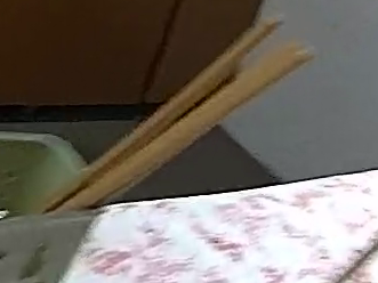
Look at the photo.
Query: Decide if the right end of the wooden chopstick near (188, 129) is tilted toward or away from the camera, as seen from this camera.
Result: Toward.
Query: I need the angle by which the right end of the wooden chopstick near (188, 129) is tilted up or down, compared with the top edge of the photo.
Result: Up by 36°.
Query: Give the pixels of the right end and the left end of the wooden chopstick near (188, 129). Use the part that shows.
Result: (305, 40) and (66, 212)
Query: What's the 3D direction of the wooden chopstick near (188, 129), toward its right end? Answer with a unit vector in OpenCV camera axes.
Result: x=0.78, y=-0.52, z=-0.36
